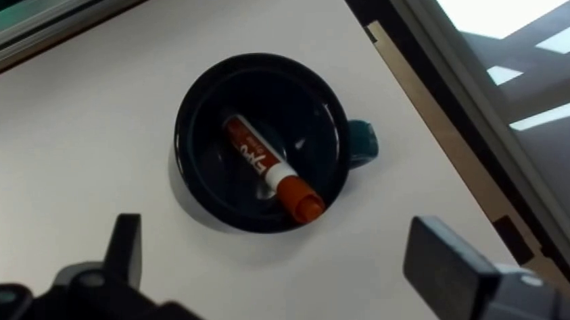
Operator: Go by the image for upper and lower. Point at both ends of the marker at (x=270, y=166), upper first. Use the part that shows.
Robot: (x=226, y=115) and (x=315, y=219)
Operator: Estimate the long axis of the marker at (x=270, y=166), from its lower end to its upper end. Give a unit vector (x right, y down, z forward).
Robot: x=-0.54, y=-0.61, z=0.59
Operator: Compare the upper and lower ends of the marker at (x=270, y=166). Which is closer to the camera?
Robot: The lower end
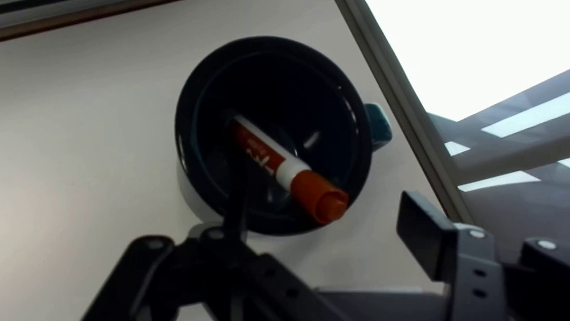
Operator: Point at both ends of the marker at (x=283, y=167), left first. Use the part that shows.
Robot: (x=228, y=117) and (x=339, y=219)
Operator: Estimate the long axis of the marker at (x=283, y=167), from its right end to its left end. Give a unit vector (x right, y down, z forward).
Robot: x=-0.48, y=-0.43, z=0.76
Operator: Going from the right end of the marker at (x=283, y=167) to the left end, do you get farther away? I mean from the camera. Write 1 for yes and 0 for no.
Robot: 1
